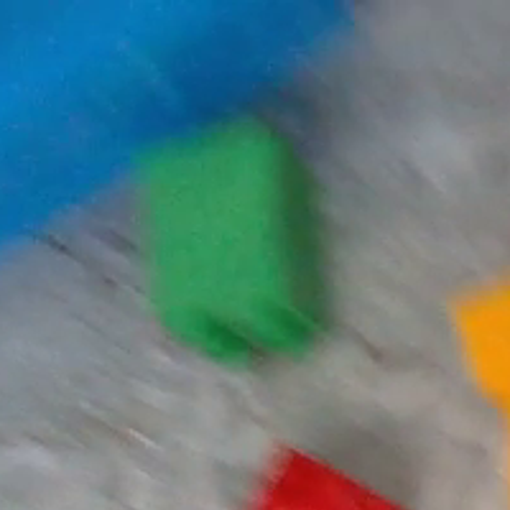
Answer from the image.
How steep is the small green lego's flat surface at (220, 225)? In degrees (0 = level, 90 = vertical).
2 degrees.
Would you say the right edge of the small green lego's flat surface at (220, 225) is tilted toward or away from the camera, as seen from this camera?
Toward the camera.
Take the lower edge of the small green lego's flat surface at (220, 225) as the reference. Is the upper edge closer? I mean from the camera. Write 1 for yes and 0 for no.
0
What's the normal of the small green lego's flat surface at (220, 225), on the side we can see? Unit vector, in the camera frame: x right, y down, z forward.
(-0.37, -0.31, -0.88)
